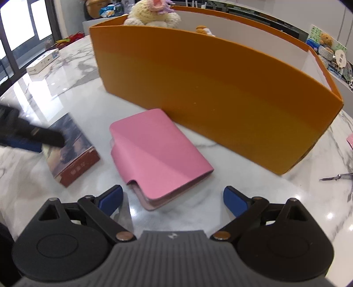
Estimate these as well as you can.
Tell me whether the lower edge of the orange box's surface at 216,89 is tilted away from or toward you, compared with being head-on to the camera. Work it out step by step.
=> Normal (right, down, forward): x=-0.54, y=0.67, z=-0.52
Result: away
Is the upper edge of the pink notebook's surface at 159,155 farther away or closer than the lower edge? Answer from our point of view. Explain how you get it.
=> Normal (right, down, forward): x=0.10, y=-0.60, z=-0.79
Result: farther away
